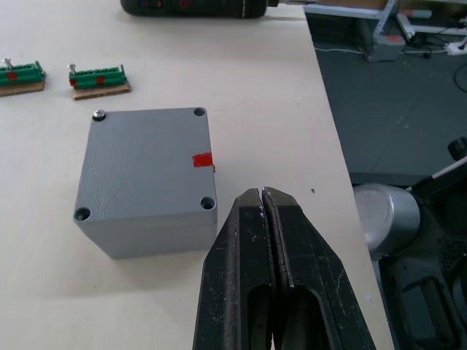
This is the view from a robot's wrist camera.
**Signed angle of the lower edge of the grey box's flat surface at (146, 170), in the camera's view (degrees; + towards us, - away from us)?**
34

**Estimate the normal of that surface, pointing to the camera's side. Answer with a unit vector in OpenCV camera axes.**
x=0.06, y=-0.54, z=-0.84

